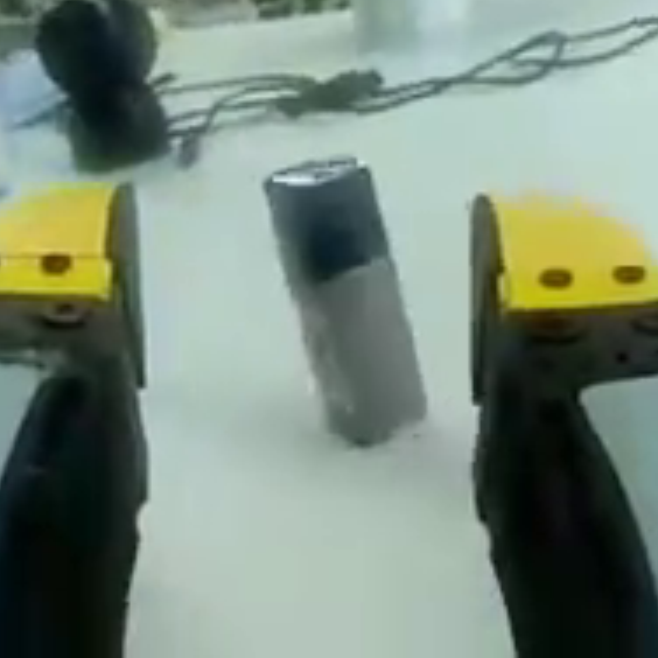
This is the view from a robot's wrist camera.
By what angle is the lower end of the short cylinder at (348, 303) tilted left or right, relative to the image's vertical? Right by 15°
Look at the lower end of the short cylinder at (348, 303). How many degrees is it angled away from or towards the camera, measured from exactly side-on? Away by 26°
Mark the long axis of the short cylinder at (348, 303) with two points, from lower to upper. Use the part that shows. (387, 441) and (311, 161)
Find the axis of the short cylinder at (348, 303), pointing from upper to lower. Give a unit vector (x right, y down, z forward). x=0.22, y=0.87, z=0.44
